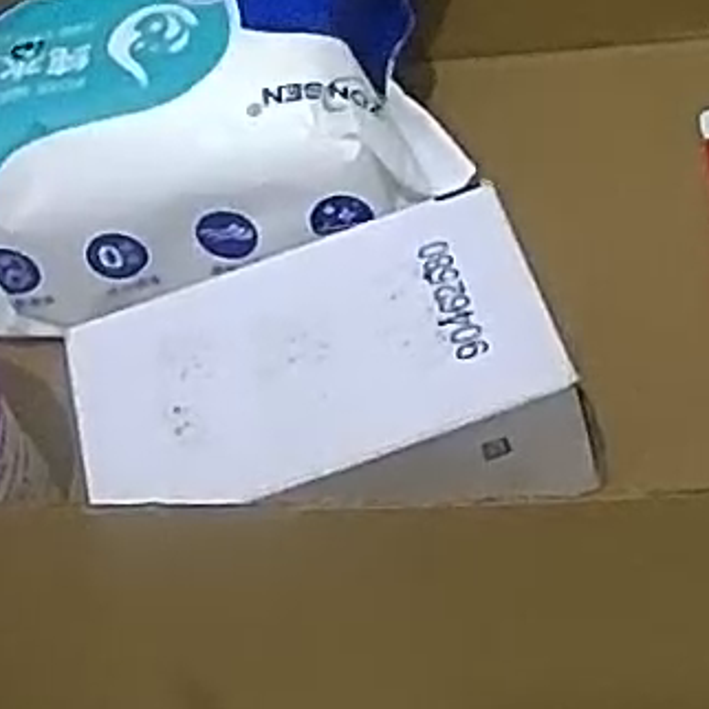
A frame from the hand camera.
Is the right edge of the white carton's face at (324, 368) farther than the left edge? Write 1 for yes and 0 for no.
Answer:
0
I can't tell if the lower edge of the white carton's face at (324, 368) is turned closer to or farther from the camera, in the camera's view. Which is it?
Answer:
Closer
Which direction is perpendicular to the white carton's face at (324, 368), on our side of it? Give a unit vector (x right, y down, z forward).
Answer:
[-0.23, -0.60, -0.77]
